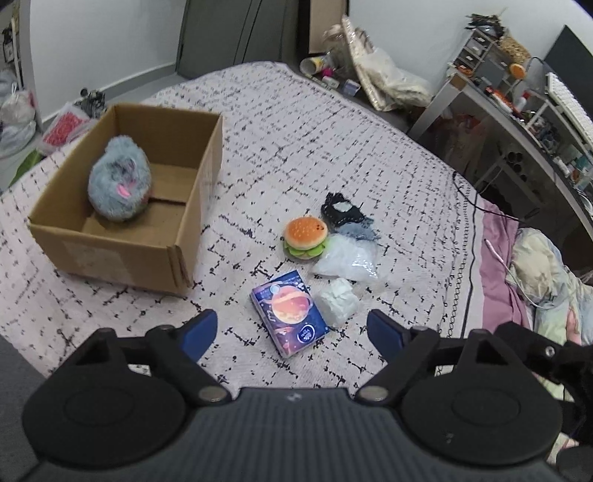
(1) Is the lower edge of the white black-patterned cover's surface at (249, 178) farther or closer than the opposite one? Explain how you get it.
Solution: Normal (right, down, forward): (0.28, -0.56, -0.78)
Result: closer
